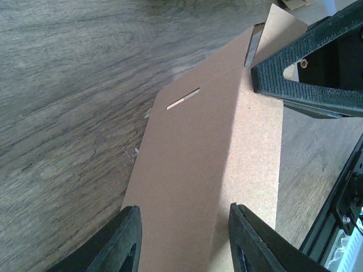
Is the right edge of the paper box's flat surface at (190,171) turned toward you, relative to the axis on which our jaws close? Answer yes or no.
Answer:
Yes
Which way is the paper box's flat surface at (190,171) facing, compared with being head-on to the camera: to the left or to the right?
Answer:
To the left
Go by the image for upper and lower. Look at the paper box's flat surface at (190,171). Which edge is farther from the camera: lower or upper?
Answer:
The upper edge
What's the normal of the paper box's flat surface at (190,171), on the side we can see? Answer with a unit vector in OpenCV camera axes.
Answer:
[-0.81, -0.39, -0.44]
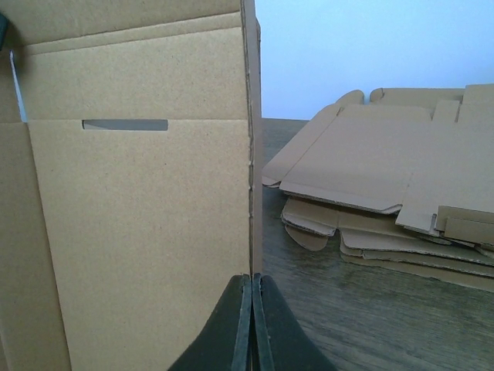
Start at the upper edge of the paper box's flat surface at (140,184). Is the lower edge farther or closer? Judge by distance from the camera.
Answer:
Farther
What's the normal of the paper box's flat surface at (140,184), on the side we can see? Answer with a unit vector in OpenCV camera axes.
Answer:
[-0.31, 0.25, -0.92]
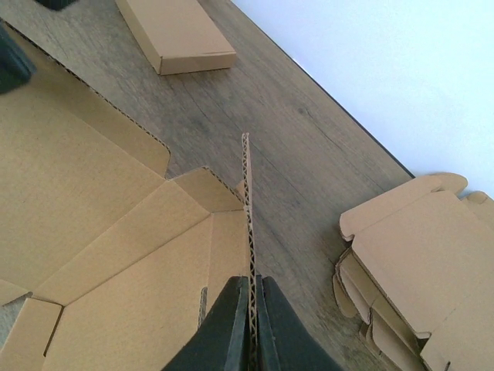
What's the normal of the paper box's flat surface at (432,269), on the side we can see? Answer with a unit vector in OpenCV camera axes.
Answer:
[0.27, -0.58, -0.76]
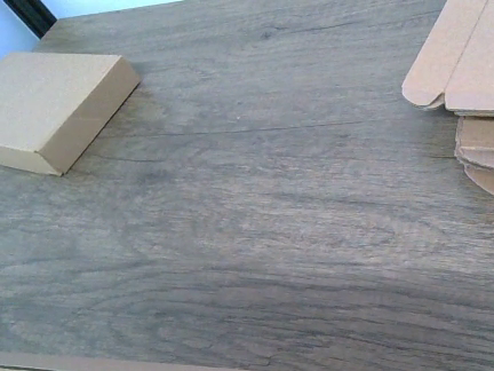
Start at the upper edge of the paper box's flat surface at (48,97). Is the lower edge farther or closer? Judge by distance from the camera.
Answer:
Closer
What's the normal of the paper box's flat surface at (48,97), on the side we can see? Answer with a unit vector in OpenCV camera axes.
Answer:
[-0.44, -0.63, -0.64]
